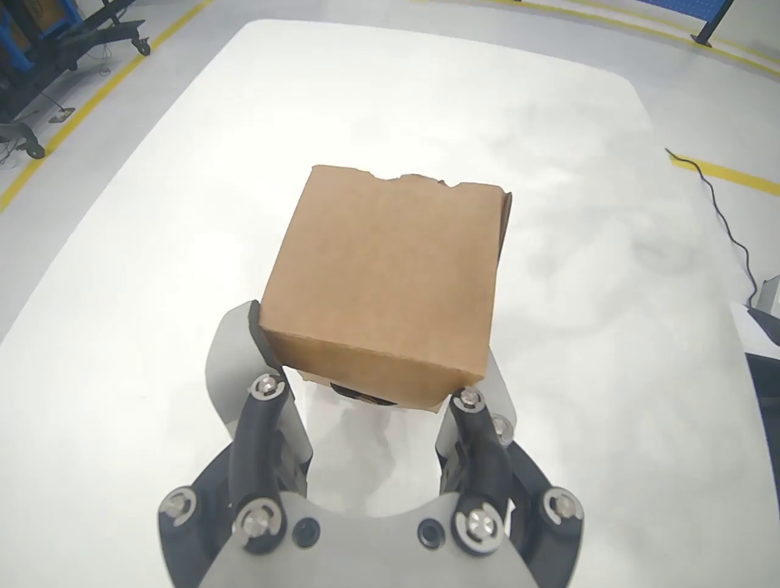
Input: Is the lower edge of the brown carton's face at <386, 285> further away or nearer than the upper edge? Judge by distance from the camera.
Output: nearer
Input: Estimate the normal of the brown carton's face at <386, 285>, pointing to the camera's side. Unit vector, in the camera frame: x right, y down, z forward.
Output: (-0.01, -0.52, -0.86)
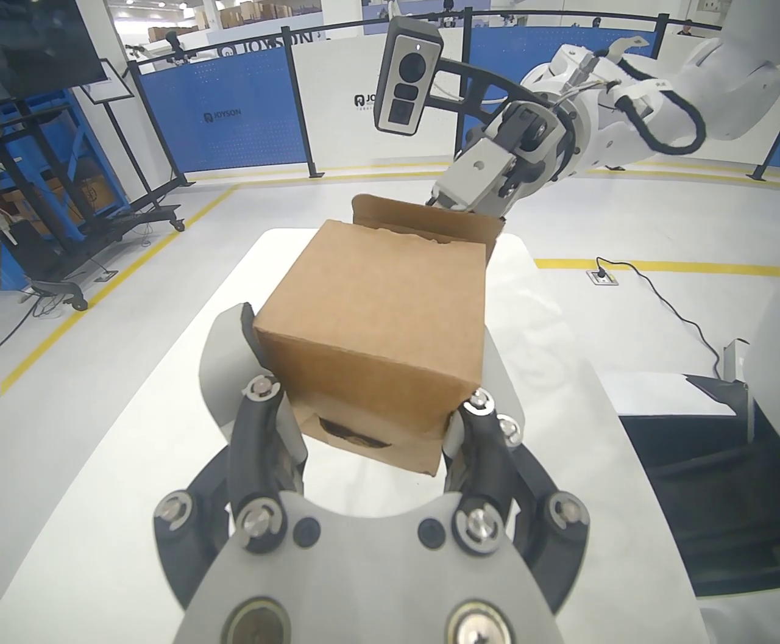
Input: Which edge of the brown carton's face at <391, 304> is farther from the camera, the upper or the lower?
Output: upper
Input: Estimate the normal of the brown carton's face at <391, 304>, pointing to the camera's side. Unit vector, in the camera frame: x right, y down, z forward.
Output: (0.07, -0.64, -0.76)
